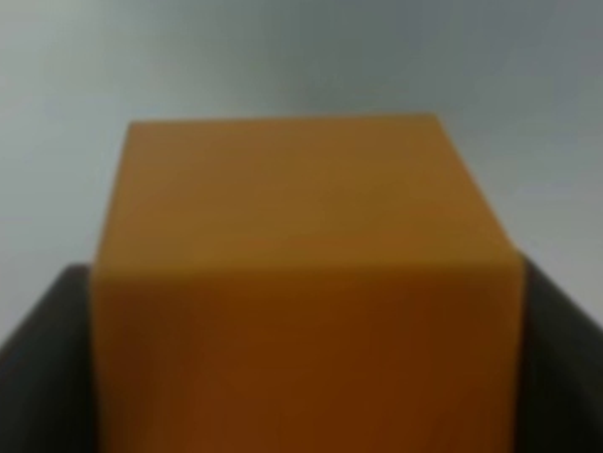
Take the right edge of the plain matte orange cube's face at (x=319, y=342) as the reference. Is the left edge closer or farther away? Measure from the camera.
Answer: closer
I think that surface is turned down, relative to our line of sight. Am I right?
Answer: yes
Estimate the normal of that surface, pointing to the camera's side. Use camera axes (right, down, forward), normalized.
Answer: [0.11, 0.30, -0.95]
